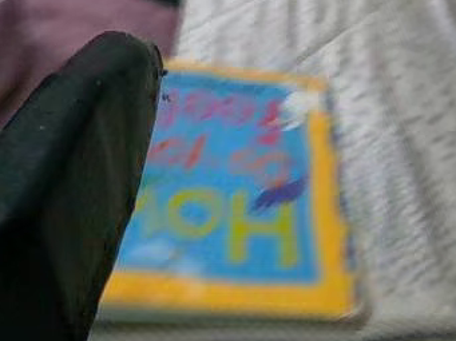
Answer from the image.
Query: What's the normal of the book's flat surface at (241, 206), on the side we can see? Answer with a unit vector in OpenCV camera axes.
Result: [0.08, -0.66, -0.75]
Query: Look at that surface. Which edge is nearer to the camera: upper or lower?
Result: lower
